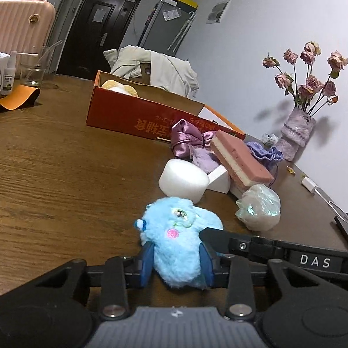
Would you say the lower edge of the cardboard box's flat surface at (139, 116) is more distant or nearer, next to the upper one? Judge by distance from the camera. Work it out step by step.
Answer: Normal (right, down, forward): x=0.25, y=0.60, z=-0.76
Result: more distant
